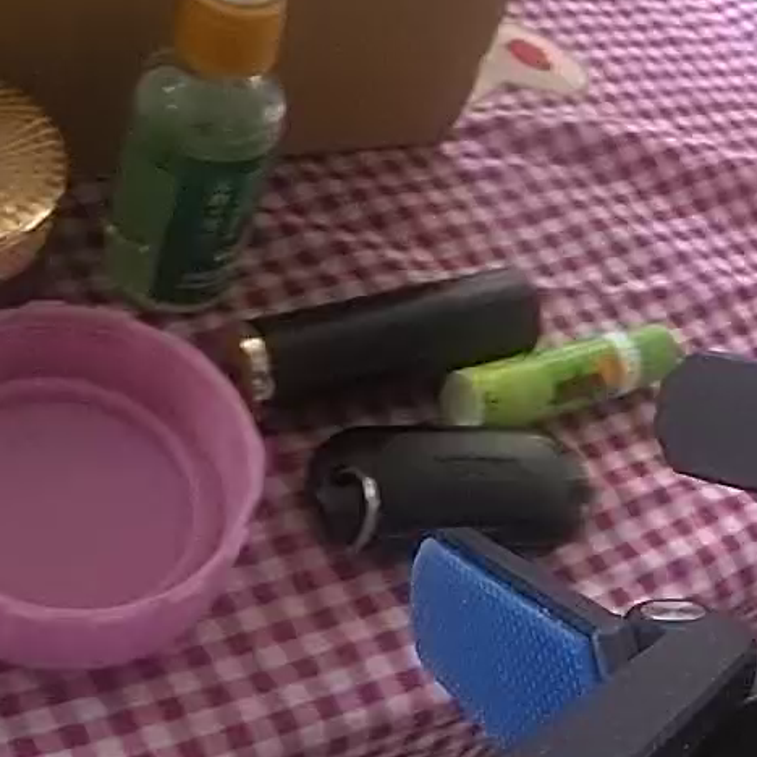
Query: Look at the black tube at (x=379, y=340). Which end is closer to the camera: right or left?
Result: the left end
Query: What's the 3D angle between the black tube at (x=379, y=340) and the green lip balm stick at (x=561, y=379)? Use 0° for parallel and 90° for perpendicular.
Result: 2 degrees
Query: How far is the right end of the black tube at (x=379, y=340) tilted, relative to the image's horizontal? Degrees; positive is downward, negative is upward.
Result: -13
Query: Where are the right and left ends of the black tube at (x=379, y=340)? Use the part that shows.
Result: (x=539, y=303) and (x=217, y=375)
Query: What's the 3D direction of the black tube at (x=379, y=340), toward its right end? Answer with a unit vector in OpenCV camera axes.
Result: [0.83, -0.19, 0.53]
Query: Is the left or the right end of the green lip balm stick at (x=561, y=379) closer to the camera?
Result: the left end
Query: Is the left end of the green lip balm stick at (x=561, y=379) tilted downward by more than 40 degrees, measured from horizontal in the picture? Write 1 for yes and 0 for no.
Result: 0
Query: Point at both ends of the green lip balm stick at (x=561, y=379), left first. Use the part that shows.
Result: (x=437, y=412) and (x=683, y=344)
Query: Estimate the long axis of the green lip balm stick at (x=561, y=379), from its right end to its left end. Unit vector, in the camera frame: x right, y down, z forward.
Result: [-0.84, 0.19, -0.51]
